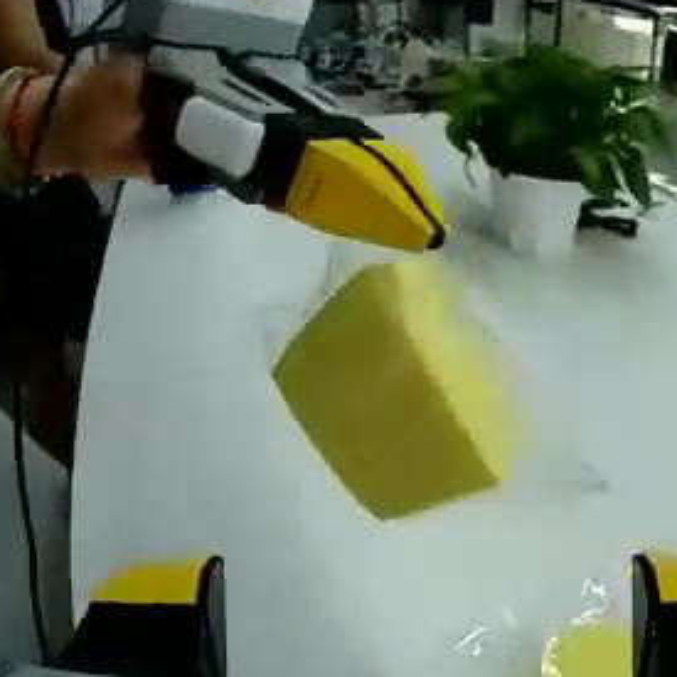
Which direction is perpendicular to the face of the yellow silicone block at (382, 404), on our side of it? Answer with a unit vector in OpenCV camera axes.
(-0.59, 0.20, -0.79)
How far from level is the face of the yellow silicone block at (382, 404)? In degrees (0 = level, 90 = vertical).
72 degrees
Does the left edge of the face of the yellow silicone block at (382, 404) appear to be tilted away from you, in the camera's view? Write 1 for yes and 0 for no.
1
